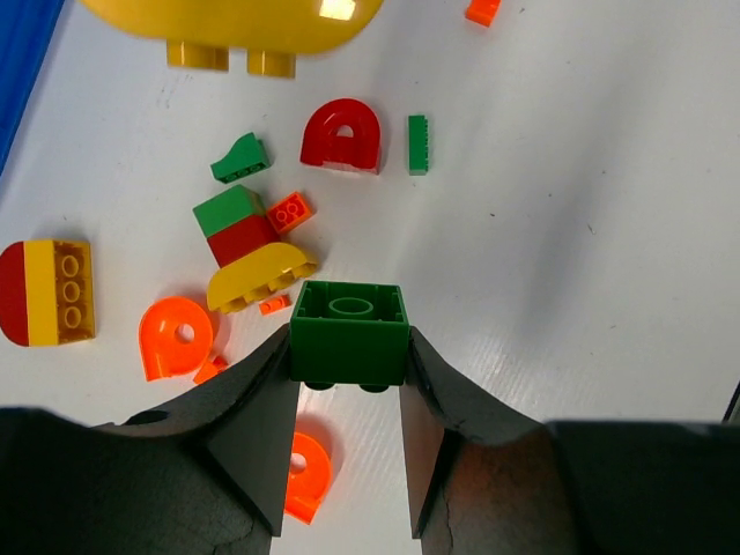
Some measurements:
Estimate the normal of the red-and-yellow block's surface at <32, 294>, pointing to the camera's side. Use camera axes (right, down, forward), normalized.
(-0.10, 0.00, -0.99)
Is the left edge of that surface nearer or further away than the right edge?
Further away
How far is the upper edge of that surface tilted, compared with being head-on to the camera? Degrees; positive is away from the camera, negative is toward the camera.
-3
